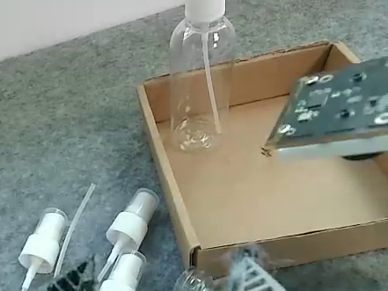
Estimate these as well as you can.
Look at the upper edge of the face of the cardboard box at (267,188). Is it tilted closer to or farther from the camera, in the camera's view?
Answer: farther
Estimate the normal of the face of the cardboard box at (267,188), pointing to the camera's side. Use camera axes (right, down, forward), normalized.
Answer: [0.02, -0.71, -0.70]
